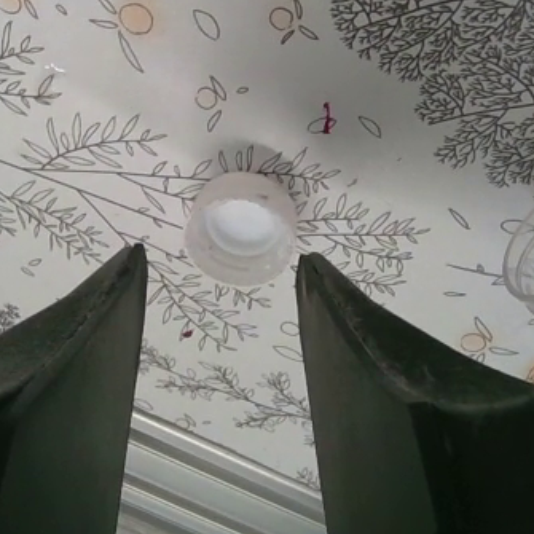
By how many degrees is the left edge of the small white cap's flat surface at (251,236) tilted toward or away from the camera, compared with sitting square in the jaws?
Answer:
7 deg away.
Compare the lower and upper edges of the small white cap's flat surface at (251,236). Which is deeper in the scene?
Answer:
Lower.
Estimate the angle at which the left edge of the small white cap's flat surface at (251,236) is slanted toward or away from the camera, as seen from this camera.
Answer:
6 deg away.
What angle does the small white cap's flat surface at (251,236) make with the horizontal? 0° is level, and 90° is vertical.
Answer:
8 deg.
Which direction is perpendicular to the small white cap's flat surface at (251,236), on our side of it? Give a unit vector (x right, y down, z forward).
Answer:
[-0.07, 0.52, -0.85]
